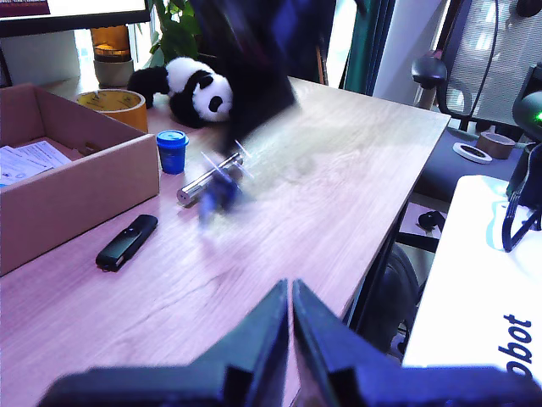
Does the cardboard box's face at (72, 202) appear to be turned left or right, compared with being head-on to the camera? right
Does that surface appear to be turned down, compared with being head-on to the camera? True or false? true
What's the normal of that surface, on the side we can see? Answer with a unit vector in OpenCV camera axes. [0.82, 0.42, -0.38]
